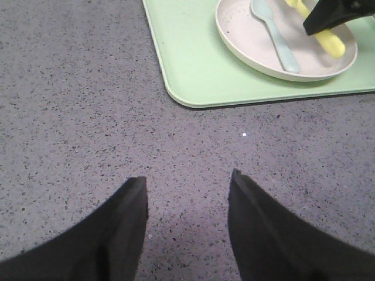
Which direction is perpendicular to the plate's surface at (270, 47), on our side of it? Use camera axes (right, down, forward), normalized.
x=0.14, y=-0.55, z=-0.83
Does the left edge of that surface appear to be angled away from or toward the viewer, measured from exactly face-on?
Toward
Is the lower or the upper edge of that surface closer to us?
Lower
